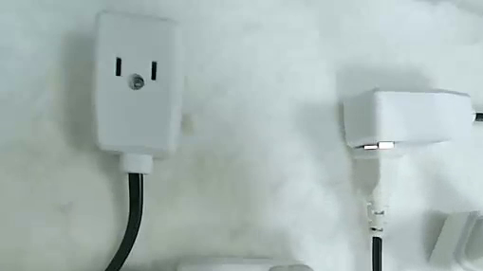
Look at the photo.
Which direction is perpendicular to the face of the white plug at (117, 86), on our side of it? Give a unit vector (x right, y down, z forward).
(0.11, -0.13, -0.99)
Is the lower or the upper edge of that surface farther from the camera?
The upper edge
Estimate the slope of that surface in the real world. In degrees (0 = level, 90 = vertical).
8°
